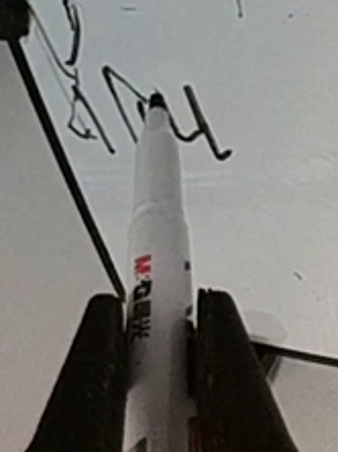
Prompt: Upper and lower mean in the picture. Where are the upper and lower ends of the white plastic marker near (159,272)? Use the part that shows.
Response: (159,94) and (160,451)

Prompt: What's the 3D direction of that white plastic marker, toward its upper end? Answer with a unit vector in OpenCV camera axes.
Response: x=-0.01, y=-0.70, z=0.72

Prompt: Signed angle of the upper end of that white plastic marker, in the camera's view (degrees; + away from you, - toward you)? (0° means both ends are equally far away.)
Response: 46

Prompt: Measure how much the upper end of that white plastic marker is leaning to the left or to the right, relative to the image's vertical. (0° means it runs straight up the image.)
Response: 0 degrees

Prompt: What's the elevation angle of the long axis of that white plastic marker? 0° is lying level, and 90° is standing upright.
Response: 19 degrees

